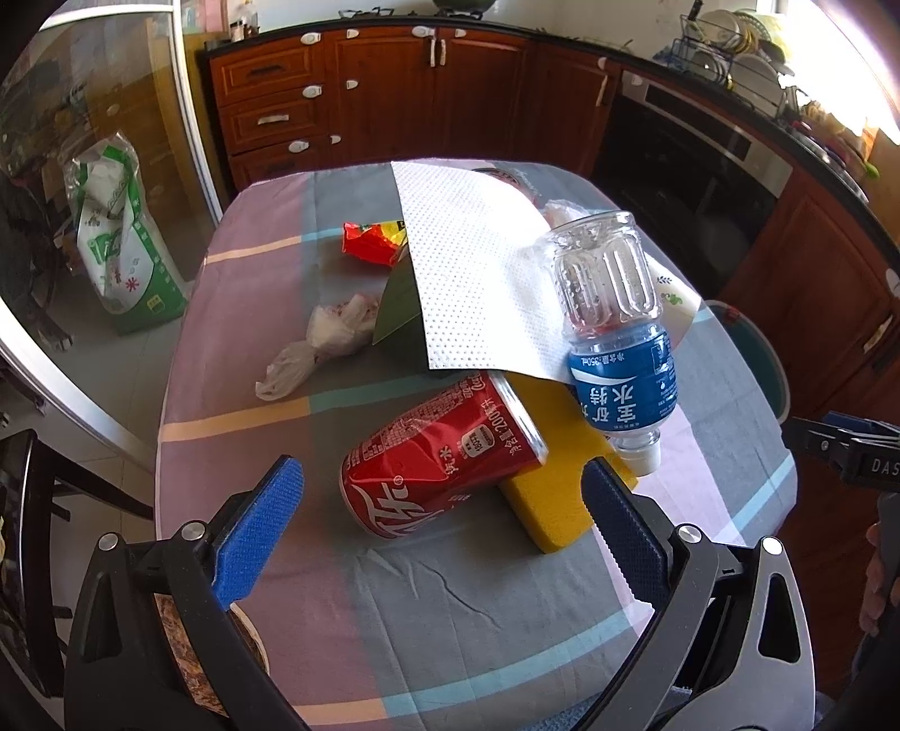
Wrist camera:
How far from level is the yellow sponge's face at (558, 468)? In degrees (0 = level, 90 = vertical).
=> 3 degrees
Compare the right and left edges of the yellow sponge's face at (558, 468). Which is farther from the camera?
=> the right edge
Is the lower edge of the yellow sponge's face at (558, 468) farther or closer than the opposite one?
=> closer
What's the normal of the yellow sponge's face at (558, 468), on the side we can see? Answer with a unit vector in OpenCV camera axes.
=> [0.11, -0.52, -0.85]
